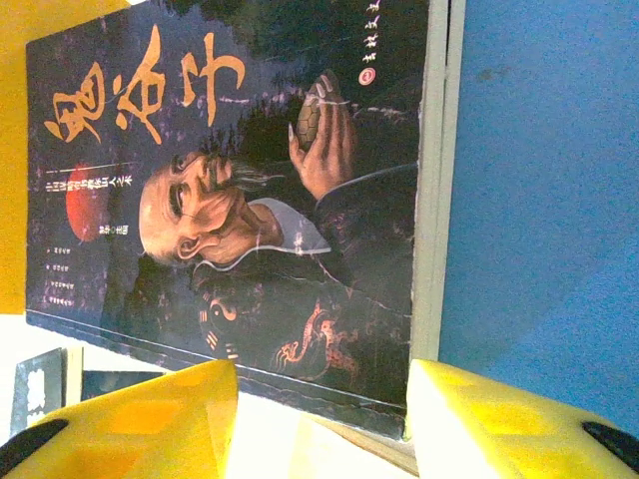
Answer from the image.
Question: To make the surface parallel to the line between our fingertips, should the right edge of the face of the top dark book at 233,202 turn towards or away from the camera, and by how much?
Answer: Turn it 31° away from the camera

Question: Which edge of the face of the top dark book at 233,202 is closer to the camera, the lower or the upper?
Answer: The lower edge

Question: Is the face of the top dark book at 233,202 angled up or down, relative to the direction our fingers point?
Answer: Up

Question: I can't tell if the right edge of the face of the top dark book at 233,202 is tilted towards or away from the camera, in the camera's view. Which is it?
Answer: Towards the camera

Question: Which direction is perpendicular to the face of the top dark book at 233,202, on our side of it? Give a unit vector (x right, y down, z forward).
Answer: x=-0.52, y=-0.08, z=-0.85

